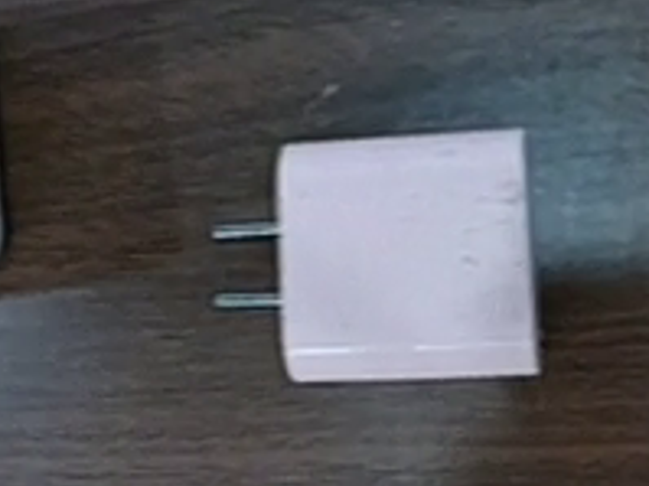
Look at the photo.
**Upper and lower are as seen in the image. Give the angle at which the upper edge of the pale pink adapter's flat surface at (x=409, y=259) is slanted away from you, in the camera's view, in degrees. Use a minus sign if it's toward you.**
3

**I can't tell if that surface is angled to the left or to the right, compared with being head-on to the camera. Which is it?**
To the left.

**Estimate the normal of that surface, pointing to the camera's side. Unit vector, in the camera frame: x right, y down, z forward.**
(-0.23, -0.07, -0.97)

